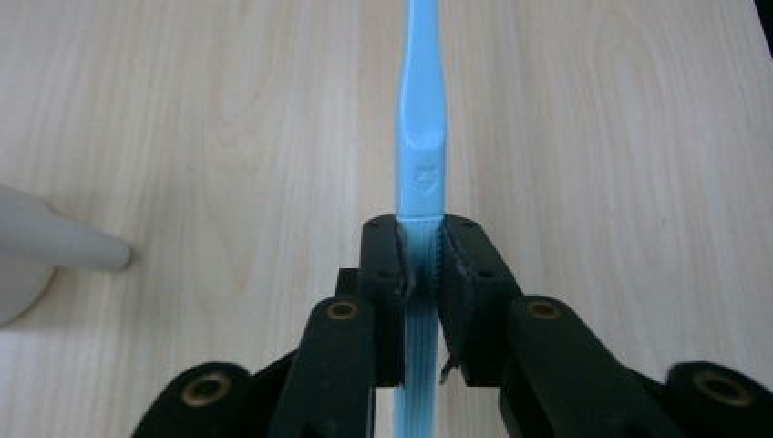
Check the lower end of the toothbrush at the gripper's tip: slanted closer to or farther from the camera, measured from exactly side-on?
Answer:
farther from the camera
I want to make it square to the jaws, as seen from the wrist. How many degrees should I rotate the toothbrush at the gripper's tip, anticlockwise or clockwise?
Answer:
turn it 1° clockwise
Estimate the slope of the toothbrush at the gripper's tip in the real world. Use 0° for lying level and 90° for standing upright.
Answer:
26°
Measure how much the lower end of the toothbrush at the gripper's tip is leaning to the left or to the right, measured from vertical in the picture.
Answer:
0°
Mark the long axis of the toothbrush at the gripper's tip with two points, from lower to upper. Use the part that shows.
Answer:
column 421, row 436 and column 422, row 0
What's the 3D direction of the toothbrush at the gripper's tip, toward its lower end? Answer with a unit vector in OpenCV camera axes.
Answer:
[0.01, 0.98, 0.18]
